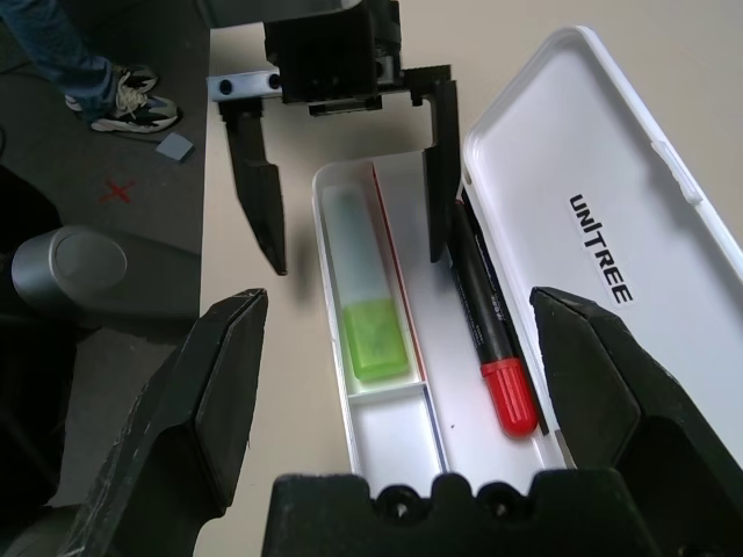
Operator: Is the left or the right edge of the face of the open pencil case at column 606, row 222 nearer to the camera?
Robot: Right
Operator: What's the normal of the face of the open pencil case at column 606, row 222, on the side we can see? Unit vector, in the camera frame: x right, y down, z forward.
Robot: [-0.91, -0.04, -0.41]
